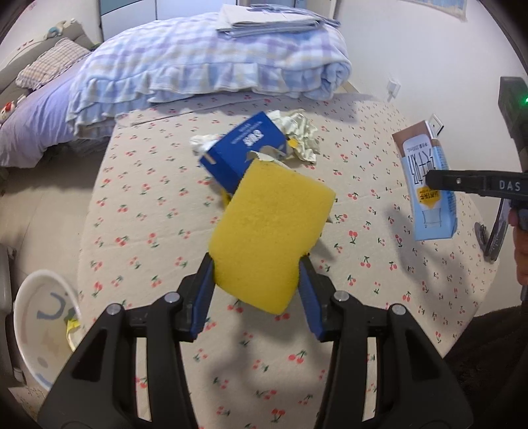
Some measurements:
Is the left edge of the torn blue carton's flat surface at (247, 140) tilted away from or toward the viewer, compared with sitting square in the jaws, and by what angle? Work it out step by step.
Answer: Normal (right, down, forward): [0.55, -0.17, -0.82]
Line between the fingertips: [1.00, 0.01, 0.05]
Result: Toward by 30 deg.
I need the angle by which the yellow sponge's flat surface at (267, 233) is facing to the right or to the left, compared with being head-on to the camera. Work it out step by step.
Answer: Normal (right, down, forward): [0.02, -0.19, -0.98]
Result: Right by 2 deg.
